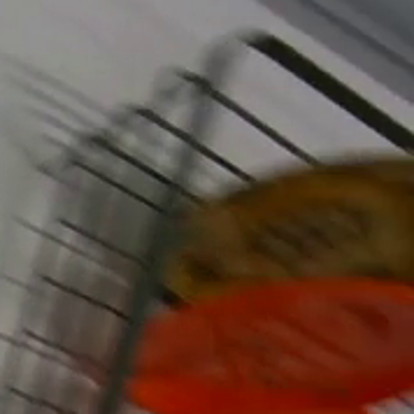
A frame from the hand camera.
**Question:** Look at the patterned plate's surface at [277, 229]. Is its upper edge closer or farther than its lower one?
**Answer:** Closer.

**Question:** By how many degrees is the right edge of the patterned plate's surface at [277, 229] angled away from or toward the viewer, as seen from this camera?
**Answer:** 3° toward the viewer.

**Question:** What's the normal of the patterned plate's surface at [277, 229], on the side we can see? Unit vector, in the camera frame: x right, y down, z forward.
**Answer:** (-0.09, 0.32, -0.94)

